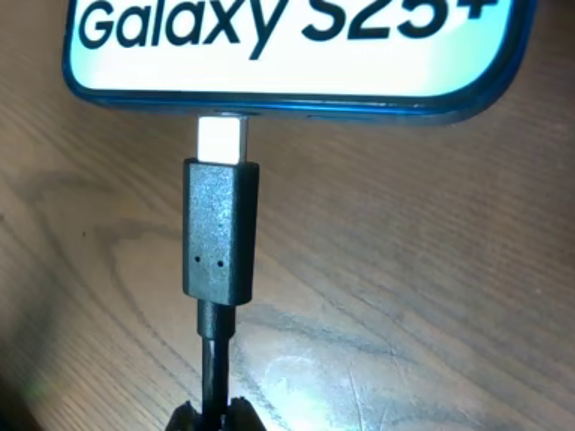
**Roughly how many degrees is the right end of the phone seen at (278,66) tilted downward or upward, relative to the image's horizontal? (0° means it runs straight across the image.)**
Down by 2 deg.

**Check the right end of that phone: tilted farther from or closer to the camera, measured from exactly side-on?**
Closer.

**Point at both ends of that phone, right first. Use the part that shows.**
(517,77) and (62,58)

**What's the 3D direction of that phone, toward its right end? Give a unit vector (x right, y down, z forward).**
x=0.93, y=0.19, z=-0.33

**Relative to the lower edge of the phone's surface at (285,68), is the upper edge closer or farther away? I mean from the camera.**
Farther away.

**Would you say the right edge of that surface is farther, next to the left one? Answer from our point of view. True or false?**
False.

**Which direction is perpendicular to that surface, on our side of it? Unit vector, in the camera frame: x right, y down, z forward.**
x=-0.31, y=-0.11, z=-0.94

